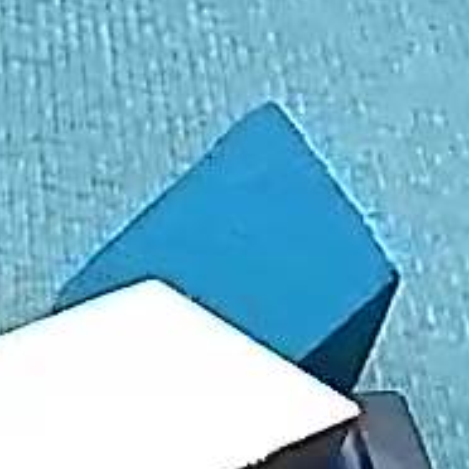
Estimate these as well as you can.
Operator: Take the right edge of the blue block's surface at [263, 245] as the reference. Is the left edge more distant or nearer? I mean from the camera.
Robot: more distant
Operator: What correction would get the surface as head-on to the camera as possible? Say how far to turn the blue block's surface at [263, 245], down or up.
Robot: turn it 14 deg down
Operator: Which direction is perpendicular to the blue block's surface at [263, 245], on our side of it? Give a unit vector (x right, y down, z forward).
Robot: (-0.49, -0.21, -0.84)
